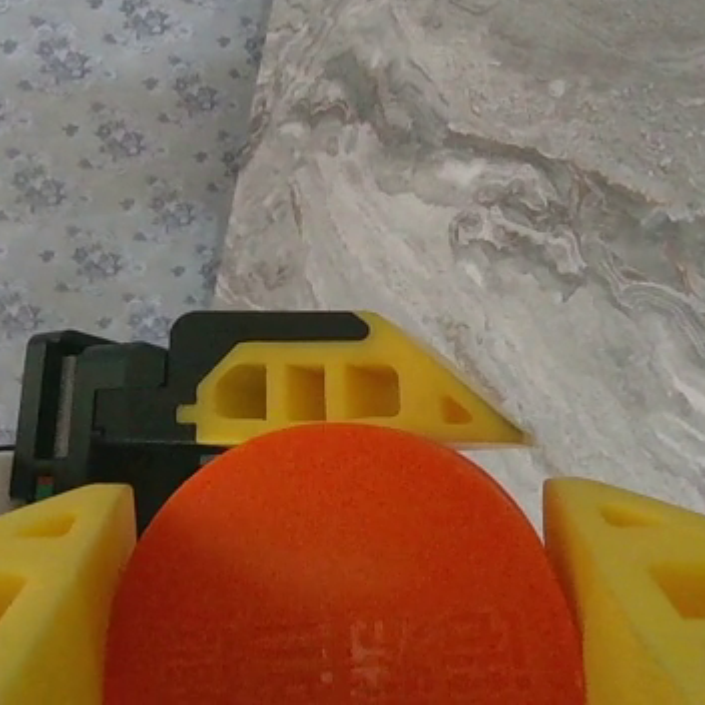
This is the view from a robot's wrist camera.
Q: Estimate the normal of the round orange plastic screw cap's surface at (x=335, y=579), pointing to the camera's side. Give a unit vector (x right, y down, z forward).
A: x=-0.09, y=-0.27, z=-0.96
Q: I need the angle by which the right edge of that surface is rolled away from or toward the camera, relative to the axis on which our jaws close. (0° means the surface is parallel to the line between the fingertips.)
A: 6° toward
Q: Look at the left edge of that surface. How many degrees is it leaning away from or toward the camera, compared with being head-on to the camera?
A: 7° away
